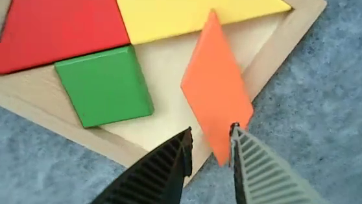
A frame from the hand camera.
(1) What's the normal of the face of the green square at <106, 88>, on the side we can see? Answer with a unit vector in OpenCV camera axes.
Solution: x=-0.11, y=0.47, z=-0.88
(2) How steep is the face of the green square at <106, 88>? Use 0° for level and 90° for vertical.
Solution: 1 degree
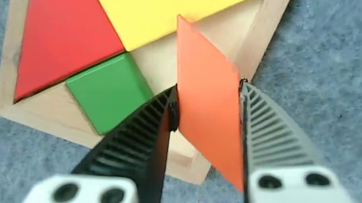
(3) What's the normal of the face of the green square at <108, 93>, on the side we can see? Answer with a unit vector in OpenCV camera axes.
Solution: x=-0.16, y=0.49, z=-0.85
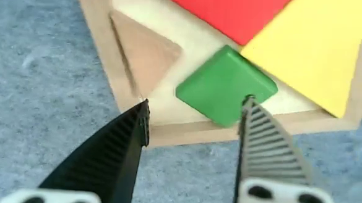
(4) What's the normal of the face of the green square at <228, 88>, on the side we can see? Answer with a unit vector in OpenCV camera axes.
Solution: x=-0.04, y=0.66, z=-0.75
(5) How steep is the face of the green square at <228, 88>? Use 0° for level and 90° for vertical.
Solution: 1 degree
